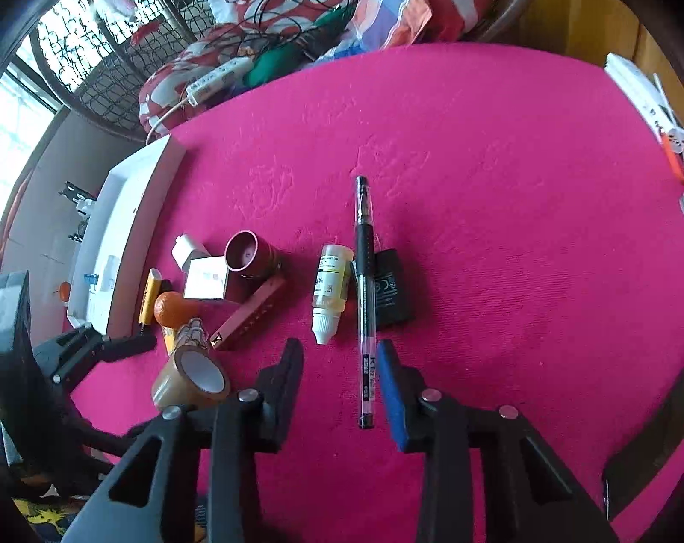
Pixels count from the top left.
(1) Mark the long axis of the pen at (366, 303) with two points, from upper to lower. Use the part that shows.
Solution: (361, 176) and (367, 429)
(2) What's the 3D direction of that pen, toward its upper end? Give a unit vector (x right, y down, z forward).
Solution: (-0.01, -0.96, 0.26)
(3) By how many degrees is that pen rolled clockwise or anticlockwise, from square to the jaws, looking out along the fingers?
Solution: 1° anticlockwise
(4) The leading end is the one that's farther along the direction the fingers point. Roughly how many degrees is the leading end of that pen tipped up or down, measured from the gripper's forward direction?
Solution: 61° up
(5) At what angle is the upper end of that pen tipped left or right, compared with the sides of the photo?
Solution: 1° left
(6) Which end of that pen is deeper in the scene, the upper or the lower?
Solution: the upper end
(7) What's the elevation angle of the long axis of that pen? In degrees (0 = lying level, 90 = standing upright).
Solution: 1°
